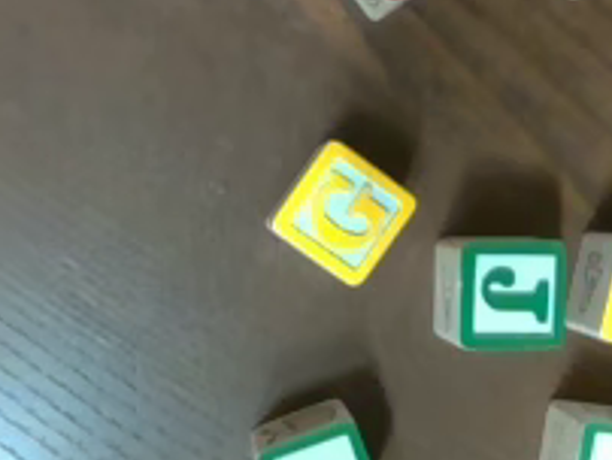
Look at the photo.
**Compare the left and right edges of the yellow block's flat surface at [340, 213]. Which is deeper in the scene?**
right

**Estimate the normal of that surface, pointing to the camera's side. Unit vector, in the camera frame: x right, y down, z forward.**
(0.11, 0.05, -0.99)

